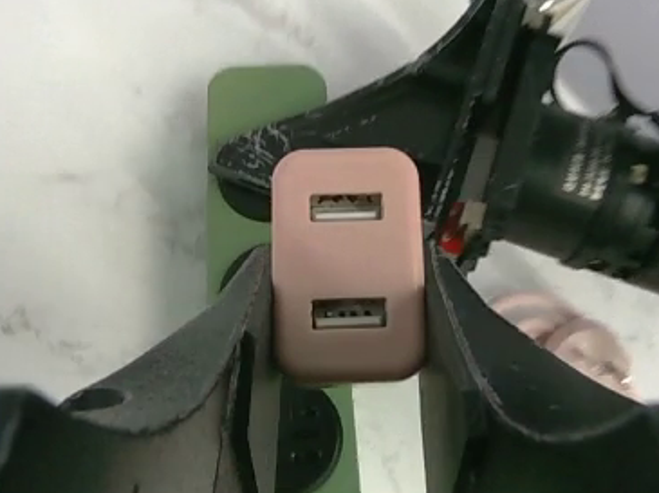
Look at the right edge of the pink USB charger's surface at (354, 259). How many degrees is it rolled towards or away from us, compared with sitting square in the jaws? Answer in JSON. {"direction": "away", "degrees": 1}
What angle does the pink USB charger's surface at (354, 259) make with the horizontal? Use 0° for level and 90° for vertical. 35 degrees
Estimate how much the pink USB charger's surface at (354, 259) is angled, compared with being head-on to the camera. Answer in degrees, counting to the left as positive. 0
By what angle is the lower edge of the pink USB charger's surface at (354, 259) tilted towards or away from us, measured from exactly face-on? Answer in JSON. {"direction": "towards", "degrees": 8}
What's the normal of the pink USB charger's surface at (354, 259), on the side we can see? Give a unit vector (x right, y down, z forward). (-0.03, -0.16, -0.99)
